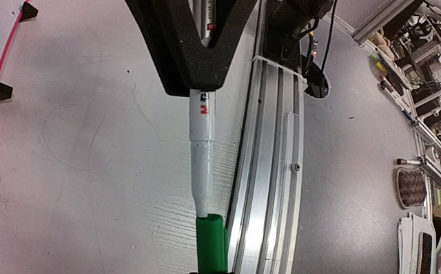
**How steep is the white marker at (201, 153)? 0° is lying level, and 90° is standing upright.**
22 degrees

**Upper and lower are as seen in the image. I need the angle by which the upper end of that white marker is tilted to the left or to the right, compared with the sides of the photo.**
0 degrees

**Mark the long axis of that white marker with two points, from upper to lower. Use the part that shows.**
(201, 89) and (202, 217)

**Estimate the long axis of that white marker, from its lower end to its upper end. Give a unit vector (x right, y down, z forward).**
[0.00, -1.00, 0.01]

